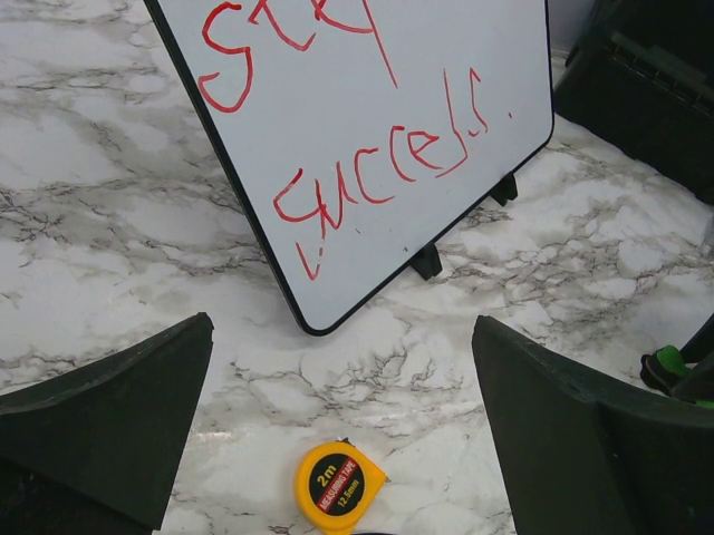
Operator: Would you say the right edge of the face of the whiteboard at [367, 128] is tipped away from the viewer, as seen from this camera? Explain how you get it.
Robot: Normal (right, down, forward): x=0.67, y=0.20, z=-0.71
Result: Yes.
